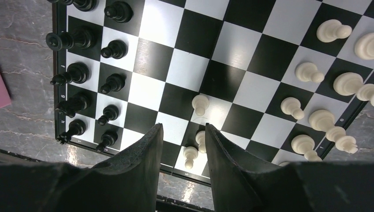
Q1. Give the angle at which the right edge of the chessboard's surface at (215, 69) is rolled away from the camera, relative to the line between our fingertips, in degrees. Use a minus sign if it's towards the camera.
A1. -7

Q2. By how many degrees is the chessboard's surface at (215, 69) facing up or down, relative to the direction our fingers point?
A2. 27° up

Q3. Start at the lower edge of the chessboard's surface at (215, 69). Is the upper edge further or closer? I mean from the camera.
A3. closer

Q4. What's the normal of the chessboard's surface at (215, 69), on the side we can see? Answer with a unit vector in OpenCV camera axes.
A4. x=-0.10, y=0.40, z=-0.91

